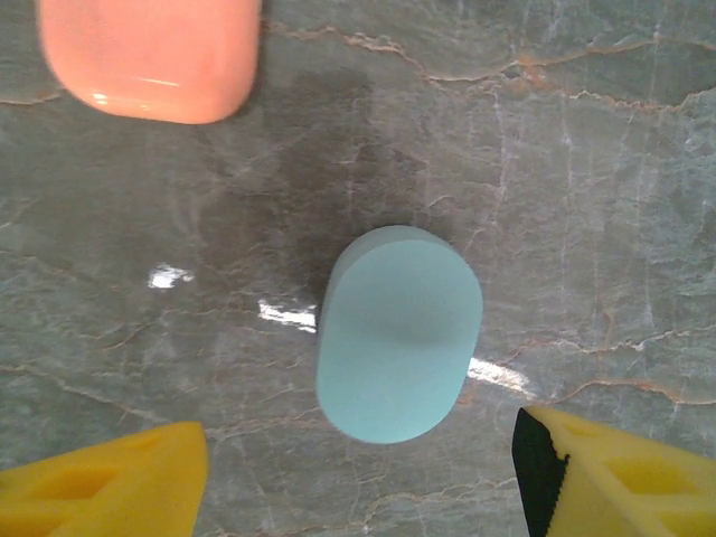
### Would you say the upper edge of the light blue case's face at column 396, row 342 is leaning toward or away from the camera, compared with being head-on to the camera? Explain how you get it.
Normal (right, down, forward): [0.08, 0.28, -0.96]
Result: toward

